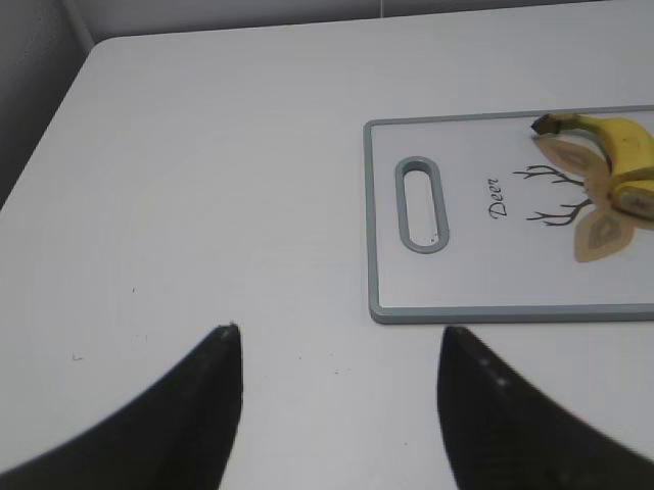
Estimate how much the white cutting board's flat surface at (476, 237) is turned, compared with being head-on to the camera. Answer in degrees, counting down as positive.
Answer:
-38
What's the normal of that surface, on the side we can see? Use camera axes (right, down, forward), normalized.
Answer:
[-0.09, -0.60, -0.79]
